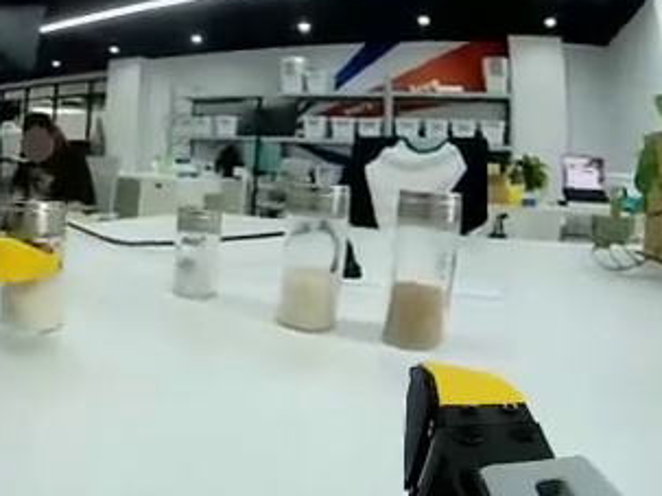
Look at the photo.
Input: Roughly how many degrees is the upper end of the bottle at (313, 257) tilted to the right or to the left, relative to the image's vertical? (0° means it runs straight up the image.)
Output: right by 6°
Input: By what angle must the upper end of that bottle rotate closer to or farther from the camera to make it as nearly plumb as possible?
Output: turn it closer to the camera by 2°
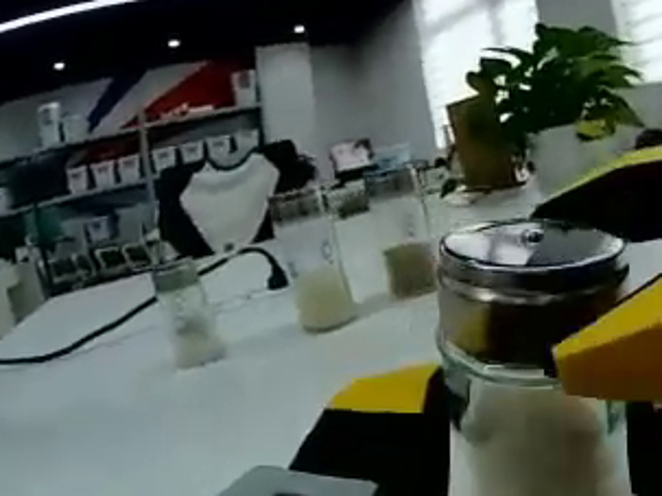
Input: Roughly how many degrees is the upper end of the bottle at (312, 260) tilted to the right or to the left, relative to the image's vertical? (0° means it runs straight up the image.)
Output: left by 15°
